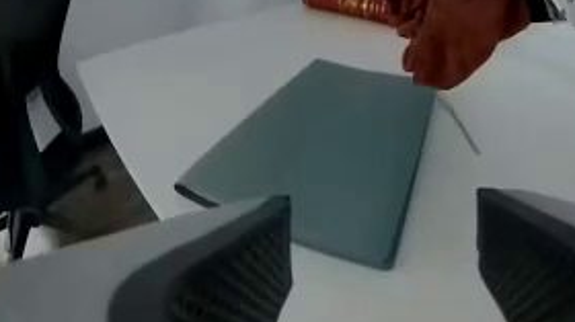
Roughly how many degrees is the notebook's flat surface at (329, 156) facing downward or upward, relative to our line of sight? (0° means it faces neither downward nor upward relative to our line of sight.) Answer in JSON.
{"direction": "up", "degrees": 46}

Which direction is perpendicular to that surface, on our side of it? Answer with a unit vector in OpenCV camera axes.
x=-0.10, y=-0.72, z=-0.69

